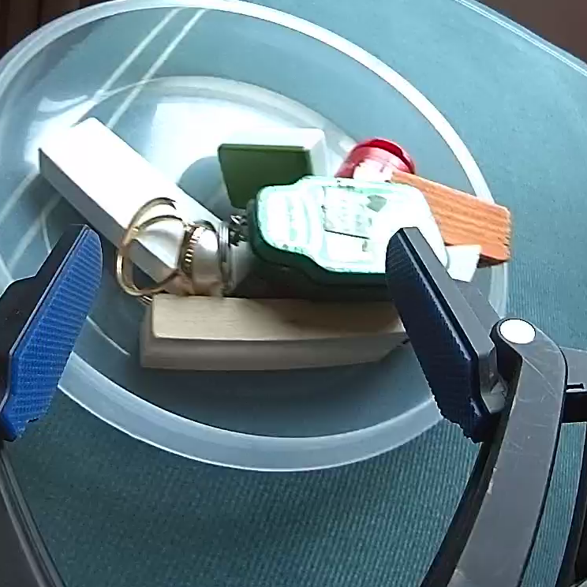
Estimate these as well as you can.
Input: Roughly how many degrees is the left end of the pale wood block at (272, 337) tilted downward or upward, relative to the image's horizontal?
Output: up by 1 deg
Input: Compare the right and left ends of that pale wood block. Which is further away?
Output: right
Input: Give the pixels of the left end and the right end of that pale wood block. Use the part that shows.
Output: (139, 330) and (405, 333)
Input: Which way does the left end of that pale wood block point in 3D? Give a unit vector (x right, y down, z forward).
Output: [-0.90, -0.05, -0.43]
